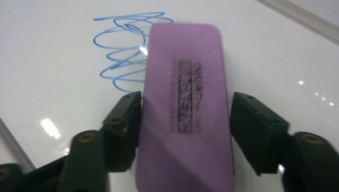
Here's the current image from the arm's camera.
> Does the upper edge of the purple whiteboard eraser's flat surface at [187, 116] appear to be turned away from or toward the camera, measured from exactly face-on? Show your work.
Normal (right, down, forward): [-0.02, -0.30, -0.95]
Result: Away.
